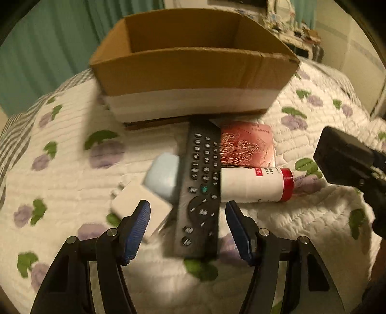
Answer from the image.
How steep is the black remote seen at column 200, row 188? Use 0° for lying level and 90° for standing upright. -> 2°.
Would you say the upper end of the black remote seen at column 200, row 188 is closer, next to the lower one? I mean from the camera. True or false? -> False.
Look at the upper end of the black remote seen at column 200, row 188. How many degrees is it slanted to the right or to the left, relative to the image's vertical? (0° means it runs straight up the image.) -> To the right by 3°.
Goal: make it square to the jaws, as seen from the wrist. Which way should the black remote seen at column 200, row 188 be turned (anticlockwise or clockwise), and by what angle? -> Turn it anticlockwise by 7°.
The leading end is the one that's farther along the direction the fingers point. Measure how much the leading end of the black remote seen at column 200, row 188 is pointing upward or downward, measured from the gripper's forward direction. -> Upward by 46°.
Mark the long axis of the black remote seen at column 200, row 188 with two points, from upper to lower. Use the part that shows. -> column 203, row 117 and column 195, row 258
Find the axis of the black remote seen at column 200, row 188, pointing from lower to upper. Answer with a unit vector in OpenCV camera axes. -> (0.07, -0.85, 0.52)
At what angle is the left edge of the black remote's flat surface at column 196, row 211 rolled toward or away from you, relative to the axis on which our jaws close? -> Toward me by 5°.
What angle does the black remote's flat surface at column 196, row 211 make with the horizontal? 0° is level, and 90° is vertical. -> 10°.
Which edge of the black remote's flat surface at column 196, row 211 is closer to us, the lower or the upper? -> The lower edge.
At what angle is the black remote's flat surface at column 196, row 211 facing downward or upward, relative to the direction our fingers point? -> Upward by 41°.
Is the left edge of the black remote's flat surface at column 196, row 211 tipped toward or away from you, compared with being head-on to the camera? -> Toward me.
